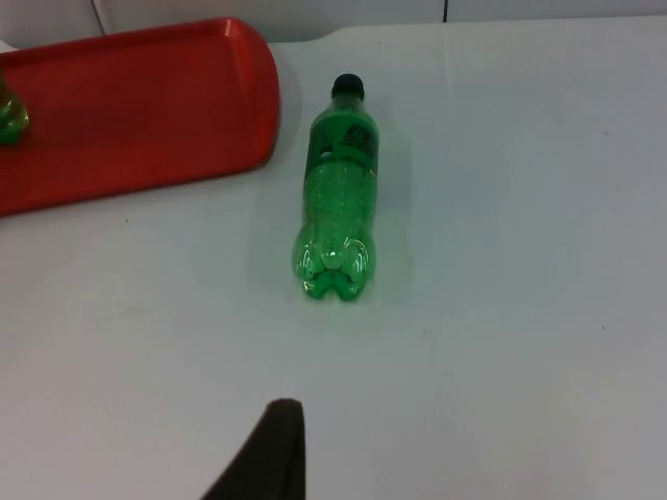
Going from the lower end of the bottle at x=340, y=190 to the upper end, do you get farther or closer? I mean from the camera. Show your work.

Ends: upper x=348, y=74; lower x=332, y=299
Axis, lower to upper (right, down, forward): x=0.06, y=-0.81, z=0.59
Result: Farther.

